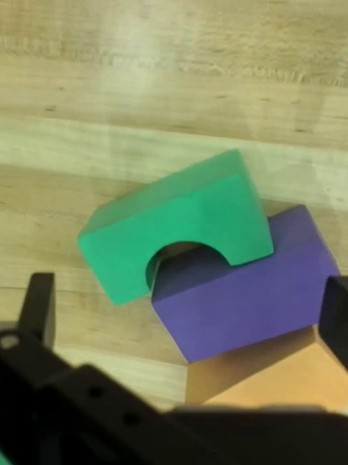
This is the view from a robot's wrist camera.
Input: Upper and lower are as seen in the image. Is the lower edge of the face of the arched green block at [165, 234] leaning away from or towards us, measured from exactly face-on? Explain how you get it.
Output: Normal (right, down, forward): x=-0.10, y=0.39, z=-0.92
Result: away from us
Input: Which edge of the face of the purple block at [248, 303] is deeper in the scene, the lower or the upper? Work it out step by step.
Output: Normal (right, down, forward): x=-0.10, y=0.39, z=-0.91
Result: the lower edge
